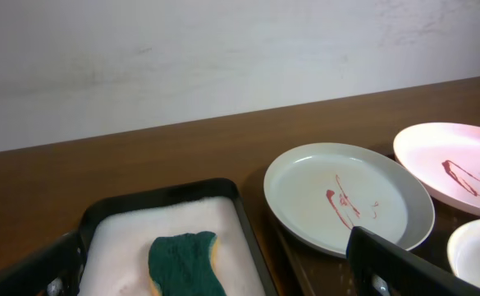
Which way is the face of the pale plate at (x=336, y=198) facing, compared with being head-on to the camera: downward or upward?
up
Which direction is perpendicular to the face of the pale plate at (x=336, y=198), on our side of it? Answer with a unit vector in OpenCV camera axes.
[-0.05, -0.79, -0.61]
